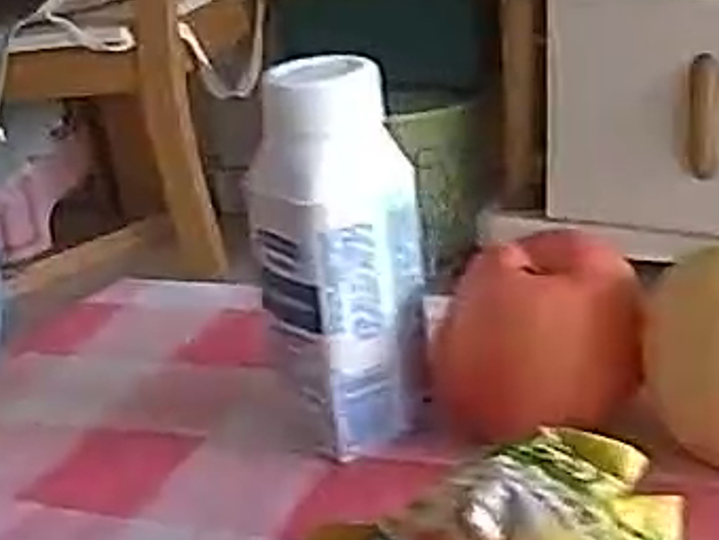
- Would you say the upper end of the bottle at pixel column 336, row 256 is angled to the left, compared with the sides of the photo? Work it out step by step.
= Ends: upper column 308, row 55; lower column 369, row 456
Result: Yes
